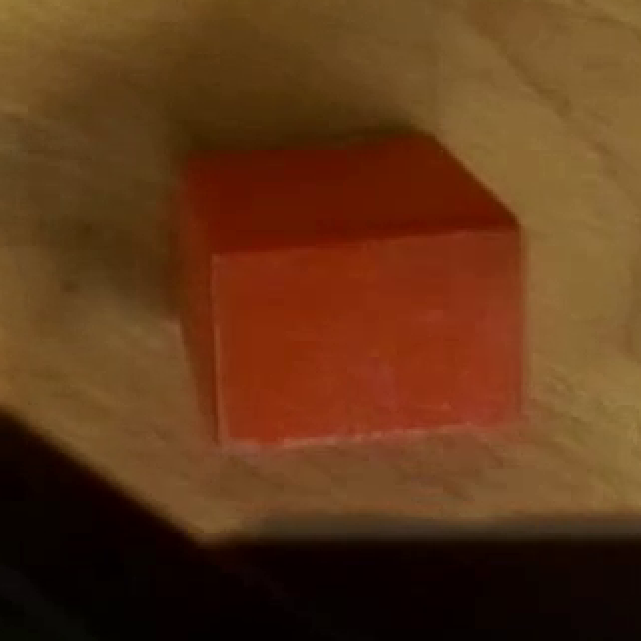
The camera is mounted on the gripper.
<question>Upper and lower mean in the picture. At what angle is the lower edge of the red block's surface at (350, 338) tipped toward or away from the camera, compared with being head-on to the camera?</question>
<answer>23 degrees away from the camera</answer>
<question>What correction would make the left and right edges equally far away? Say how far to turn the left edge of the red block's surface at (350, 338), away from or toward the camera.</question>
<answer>turn it 12 degrees away from the camera</answer>
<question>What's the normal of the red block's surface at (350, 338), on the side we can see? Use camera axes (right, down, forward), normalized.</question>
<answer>x=0.17, y=0.38, z=-0.91</answer>
